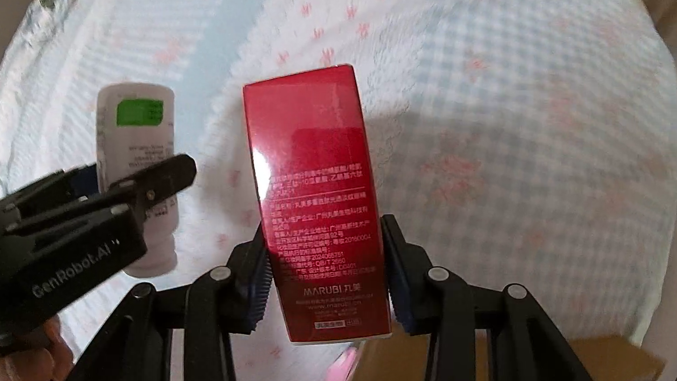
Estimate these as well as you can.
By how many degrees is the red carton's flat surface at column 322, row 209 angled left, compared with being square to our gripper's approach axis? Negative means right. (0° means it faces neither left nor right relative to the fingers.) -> 6
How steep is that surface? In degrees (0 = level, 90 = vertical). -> 12 degrees
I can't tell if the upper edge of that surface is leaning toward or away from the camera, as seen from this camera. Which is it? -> toward
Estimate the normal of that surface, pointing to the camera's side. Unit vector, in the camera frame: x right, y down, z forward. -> (-0.06, 0.13, -0.99)
